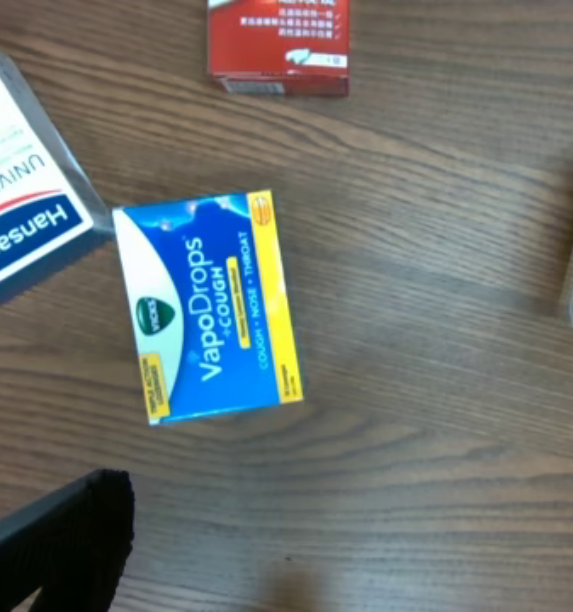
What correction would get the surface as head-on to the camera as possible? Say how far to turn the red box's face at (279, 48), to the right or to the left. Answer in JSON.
{"turn": "right", "degrees": 7}

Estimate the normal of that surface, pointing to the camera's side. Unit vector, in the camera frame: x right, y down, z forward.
x=-0.12, y=0.07, z=-0.99

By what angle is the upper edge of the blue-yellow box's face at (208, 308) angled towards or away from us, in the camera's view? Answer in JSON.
{"direction": "towards", "degrees": 2}

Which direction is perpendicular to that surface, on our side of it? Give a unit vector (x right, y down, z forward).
x=-0.05, y=0.03, z=-1.00

